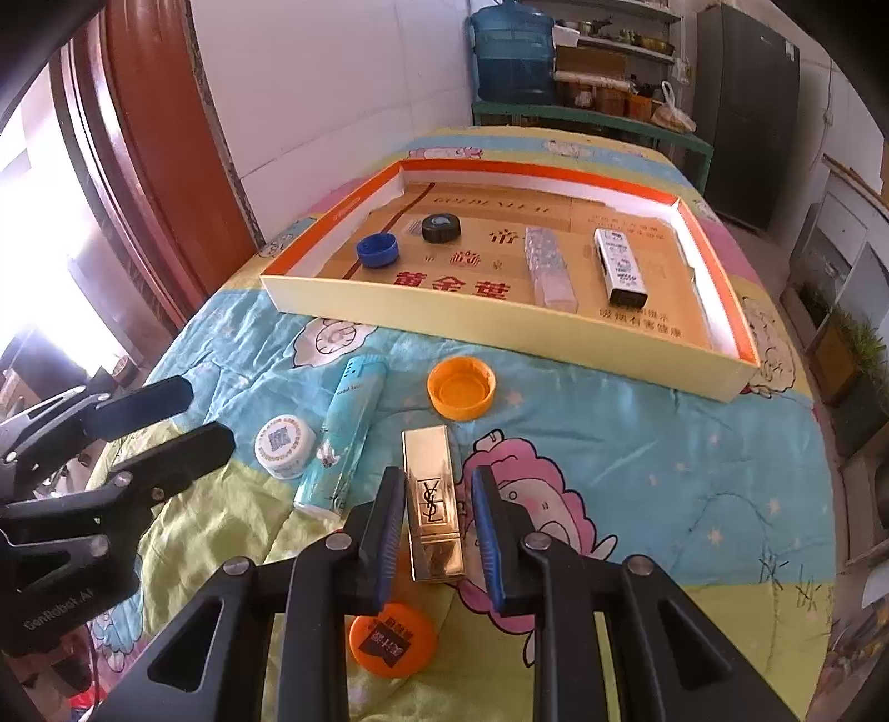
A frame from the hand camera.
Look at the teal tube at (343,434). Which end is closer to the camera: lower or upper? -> Lower
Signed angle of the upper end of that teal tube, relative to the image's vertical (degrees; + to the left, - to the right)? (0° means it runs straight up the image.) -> -18
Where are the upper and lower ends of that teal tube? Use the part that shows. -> (372,352) and (317,517)
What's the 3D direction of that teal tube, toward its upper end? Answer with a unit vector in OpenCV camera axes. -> (0.16, -0.76, 0.64)
